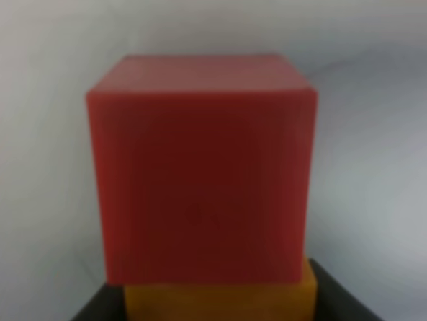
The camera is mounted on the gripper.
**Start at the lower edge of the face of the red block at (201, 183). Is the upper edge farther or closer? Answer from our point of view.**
Closer

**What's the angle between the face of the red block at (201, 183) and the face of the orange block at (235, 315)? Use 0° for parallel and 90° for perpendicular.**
2°

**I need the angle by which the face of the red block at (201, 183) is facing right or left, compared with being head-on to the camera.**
Right by 2°

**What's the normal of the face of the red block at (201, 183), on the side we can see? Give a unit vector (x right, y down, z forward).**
(0.06, 0.36, -0.93)

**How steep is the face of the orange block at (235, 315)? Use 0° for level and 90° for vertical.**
4°

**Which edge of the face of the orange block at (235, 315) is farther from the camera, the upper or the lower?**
Lower

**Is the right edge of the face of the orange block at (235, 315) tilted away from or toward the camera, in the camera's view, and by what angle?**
Away by 7°

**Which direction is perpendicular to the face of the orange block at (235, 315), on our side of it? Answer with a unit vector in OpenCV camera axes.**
(0.06, 0.33, -0.94)

